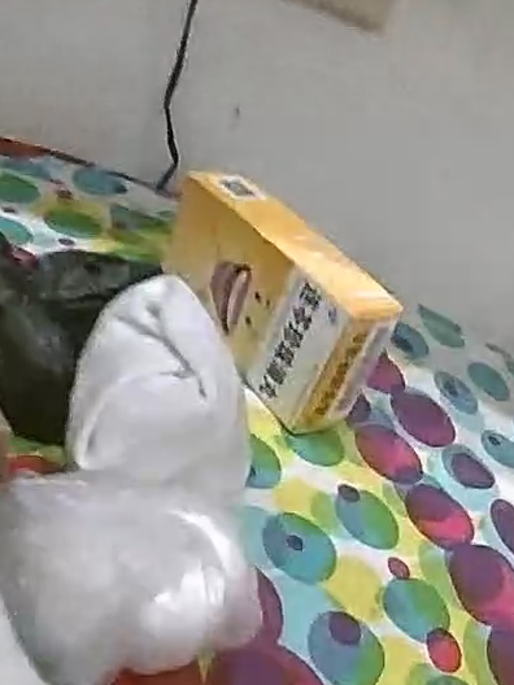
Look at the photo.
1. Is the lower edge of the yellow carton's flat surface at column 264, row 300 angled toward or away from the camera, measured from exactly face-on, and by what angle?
Away by 7°.
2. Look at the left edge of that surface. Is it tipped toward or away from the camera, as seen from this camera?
Away.
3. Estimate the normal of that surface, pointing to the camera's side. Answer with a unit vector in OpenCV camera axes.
x=-0.70, y=0.11, z=-0.71
